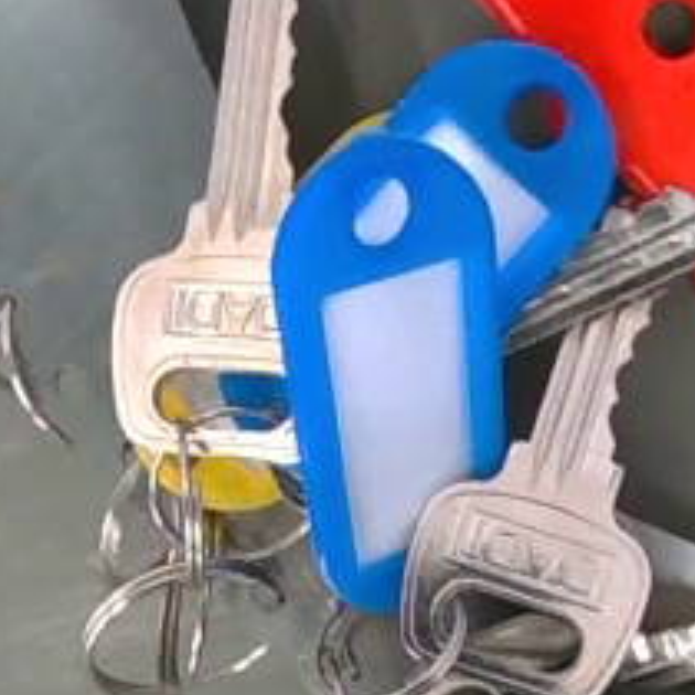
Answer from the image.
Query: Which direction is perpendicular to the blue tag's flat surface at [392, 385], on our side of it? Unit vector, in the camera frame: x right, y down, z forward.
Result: [0.15, 0.18, -0.97]
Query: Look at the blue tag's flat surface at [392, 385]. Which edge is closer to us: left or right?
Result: left
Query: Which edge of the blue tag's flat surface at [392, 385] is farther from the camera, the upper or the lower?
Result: lower
